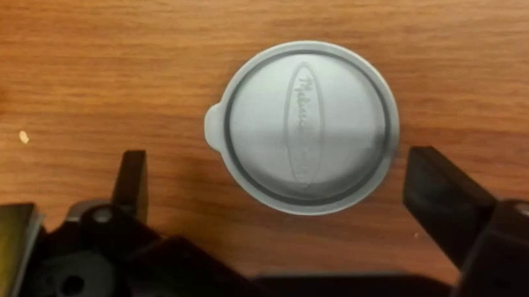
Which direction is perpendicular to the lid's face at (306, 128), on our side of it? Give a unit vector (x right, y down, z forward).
[-0.13, 0.21, -0.97]
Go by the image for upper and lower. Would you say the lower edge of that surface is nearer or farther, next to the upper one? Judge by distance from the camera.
Farther.
